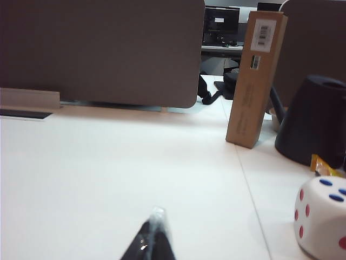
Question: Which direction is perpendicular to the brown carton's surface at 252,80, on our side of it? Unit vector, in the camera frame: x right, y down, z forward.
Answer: (-0.53, 0.29, -0.79)

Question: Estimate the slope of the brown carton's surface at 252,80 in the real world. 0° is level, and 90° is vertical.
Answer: 89°

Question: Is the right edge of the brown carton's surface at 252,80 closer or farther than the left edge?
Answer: closer

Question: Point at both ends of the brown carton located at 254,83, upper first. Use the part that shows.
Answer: 268,11 and 241,146

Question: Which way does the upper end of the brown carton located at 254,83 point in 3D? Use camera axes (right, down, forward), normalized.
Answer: (0.07, -0.92, -0.39)

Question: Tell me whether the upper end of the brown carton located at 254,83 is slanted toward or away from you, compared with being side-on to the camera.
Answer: toward

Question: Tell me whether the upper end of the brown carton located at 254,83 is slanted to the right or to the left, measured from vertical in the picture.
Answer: right

